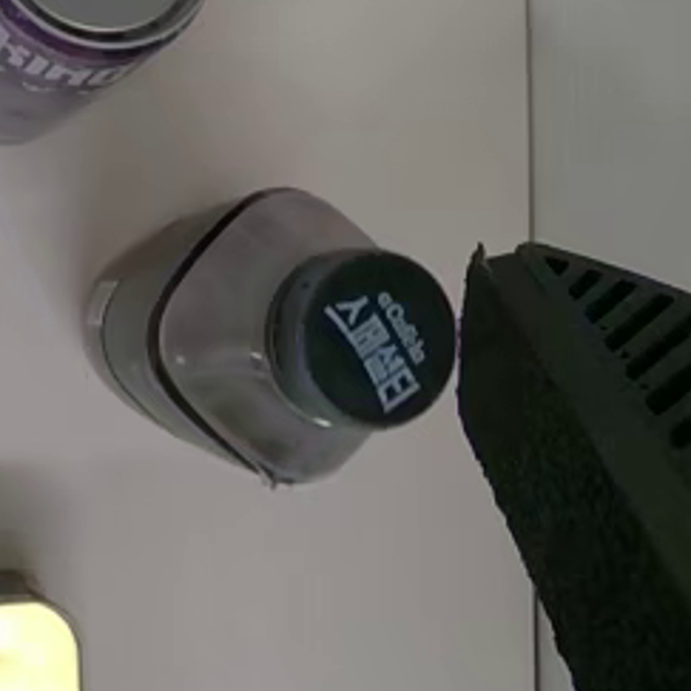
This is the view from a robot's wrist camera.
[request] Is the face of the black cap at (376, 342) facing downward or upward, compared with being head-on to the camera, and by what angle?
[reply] 3 deg down
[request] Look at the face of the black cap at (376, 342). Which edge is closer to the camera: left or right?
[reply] Left
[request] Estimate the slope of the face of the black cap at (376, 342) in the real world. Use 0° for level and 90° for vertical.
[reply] 2 deg
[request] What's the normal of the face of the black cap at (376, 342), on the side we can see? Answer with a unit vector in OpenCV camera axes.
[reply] [0.41, 0.05, -0.91]
